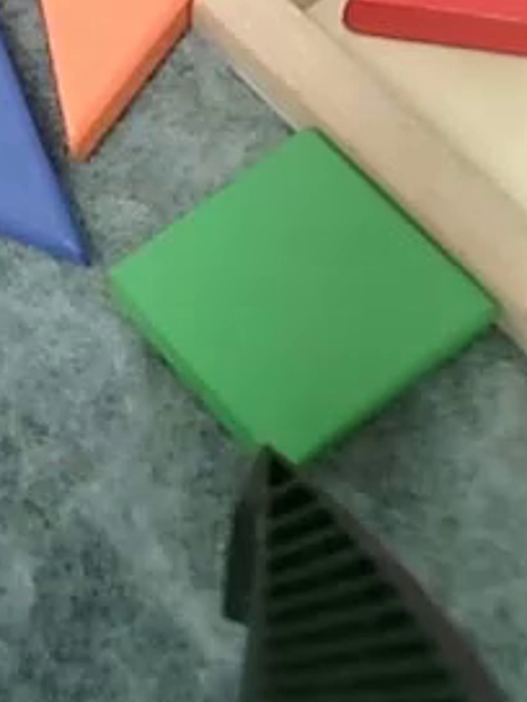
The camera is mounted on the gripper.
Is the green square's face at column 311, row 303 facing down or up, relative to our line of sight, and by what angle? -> 21 degrees up
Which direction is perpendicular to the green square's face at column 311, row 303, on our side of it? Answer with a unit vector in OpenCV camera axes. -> [0.08, -0.32, -0.95]
